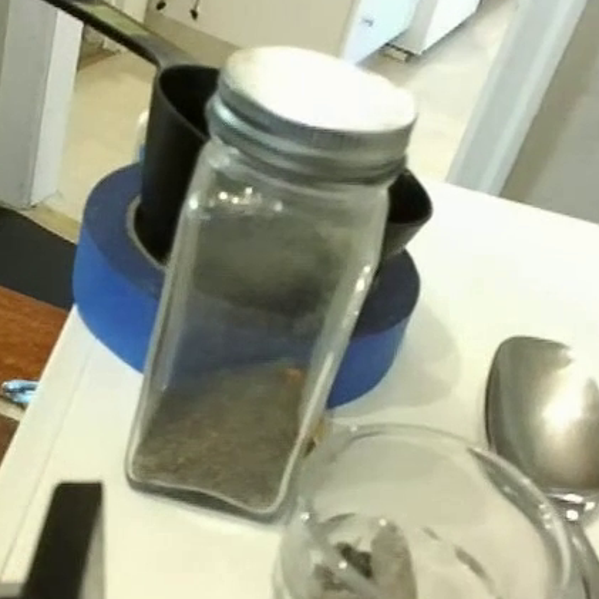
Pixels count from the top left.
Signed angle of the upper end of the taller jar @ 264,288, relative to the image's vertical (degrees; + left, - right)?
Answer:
-17
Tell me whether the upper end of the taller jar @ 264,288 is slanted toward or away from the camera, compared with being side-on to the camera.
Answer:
Toward.
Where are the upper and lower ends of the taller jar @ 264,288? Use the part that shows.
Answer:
333,57 and 199,506
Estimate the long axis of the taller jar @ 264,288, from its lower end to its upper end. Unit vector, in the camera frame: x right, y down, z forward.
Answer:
x=0.27, y=-0.84, z=-0.48
